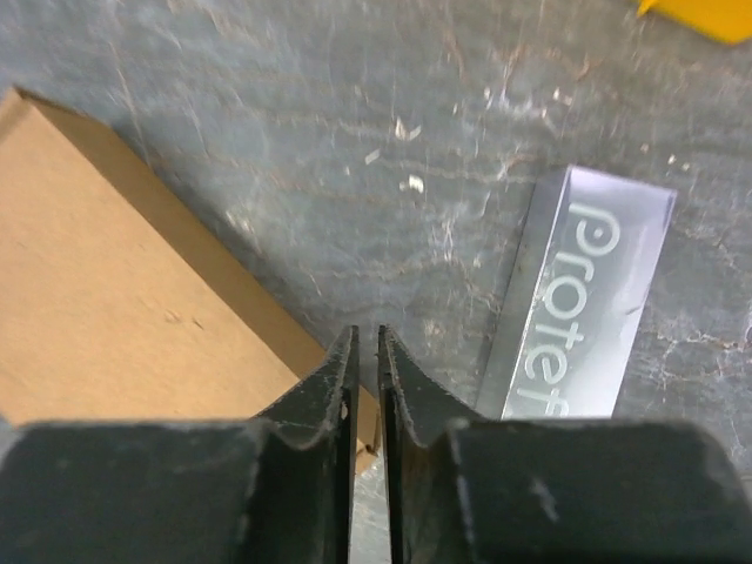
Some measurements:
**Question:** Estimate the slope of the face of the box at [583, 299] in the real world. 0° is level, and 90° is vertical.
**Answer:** 1 degree

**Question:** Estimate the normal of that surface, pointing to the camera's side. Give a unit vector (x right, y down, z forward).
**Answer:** [-0.02, 0.08, -1.00]

